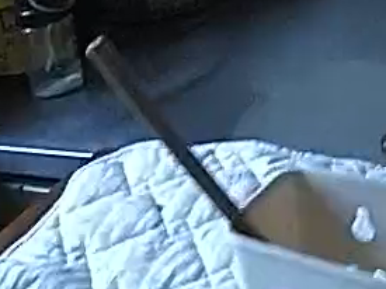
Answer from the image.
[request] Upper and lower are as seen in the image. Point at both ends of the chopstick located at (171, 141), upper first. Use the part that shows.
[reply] (89, 42) and (255, 239)
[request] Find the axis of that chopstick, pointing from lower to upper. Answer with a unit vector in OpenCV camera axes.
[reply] x=-0.60, y=-0.71, z=-0.38
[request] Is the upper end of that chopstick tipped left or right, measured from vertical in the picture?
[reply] Left
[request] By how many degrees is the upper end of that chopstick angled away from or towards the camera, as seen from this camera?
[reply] Towards the camera by 21°
